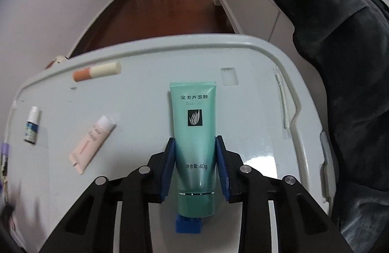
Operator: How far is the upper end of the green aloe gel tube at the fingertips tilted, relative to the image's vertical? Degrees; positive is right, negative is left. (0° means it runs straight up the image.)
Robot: 0
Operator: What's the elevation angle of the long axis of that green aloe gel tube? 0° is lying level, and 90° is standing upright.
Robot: 10 deg
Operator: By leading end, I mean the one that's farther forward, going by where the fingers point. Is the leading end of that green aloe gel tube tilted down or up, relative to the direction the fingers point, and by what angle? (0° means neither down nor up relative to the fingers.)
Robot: 59 deg up
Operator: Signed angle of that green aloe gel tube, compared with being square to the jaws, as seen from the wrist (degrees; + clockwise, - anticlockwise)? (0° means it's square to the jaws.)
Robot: 0
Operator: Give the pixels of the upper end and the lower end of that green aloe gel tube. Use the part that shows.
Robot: column 196, row 82 and column 195, row 217
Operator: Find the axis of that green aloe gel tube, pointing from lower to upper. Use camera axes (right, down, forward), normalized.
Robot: (0.01, -0.99, 0.14)
